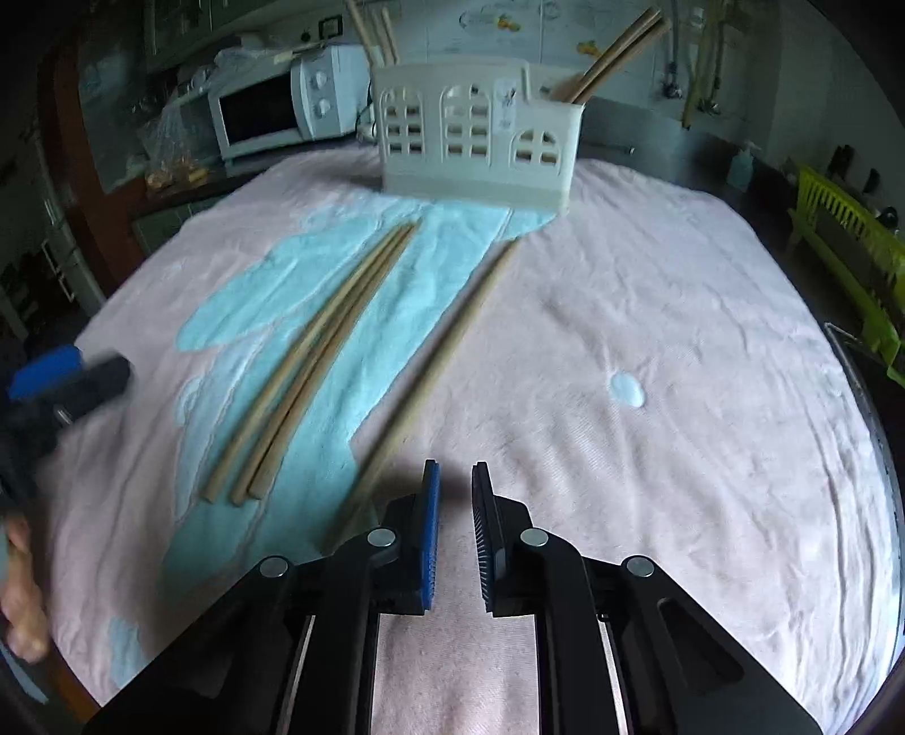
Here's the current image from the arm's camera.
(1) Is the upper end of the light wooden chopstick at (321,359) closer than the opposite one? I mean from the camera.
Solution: Nope
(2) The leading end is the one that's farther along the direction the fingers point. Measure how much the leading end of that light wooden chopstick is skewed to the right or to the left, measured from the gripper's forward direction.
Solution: Right by 18 degrees
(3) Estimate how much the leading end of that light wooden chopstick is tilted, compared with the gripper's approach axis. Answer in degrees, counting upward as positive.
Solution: 38
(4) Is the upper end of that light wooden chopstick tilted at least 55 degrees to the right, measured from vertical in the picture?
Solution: Nope
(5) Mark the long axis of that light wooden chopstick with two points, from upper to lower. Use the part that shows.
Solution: (414,223) and (245,504)
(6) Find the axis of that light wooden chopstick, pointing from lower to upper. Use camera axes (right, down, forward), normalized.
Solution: [0.24, -0.74, 0.63]
